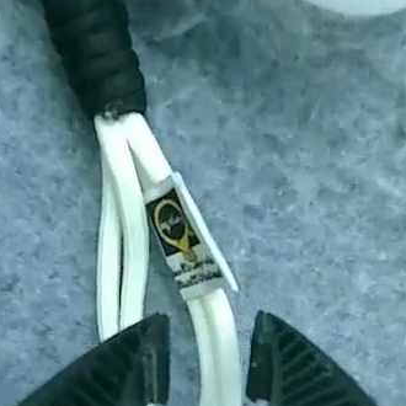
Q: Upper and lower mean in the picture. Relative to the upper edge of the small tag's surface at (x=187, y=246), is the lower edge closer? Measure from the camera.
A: no
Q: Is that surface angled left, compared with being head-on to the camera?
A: yes
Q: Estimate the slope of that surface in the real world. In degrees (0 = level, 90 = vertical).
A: 22°
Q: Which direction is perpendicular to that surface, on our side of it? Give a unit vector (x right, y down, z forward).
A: (-0.42, 0.29, -0.86)
